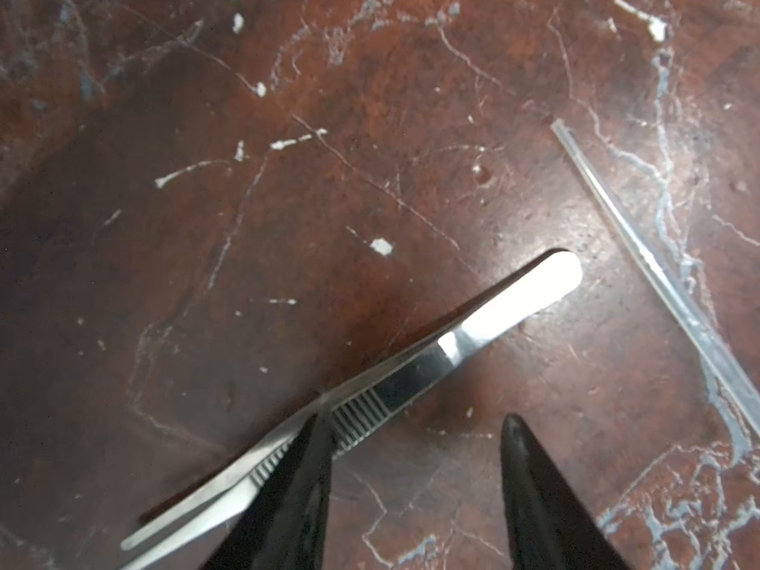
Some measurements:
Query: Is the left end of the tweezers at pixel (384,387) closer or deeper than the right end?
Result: Deeper.
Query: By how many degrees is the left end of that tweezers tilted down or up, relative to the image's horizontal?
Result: 33 deg down.
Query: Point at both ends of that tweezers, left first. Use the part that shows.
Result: (119,561) and (579,259)
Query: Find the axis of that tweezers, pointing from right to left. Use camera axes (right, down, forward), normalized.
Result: [-0.83, 0.51, 0.24]
